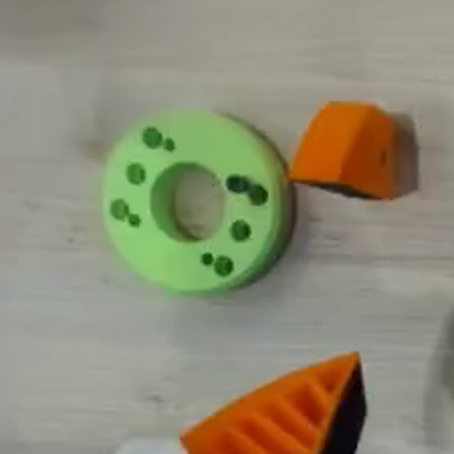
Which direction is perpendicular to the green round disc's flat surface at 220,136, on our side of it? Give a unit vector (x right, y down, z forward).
[-0.42, -0.03, -0.91]

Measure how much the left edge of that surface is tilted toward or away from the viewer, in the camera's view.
25 degrees away

